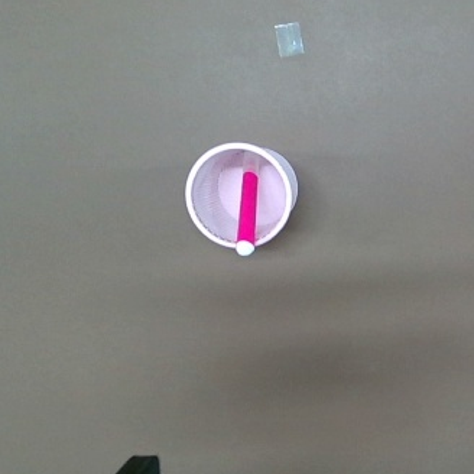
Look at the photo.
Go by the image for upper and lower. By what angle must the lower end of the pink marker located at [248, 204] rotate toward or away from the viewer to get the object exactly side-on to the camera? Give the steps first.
Ends: lower [245, 255]; upper [251, 152]
Axis, upper to lower (right, down, forward): [-0.05, 0.70, -0.71]
Result: turn it away from the viewer by 49°
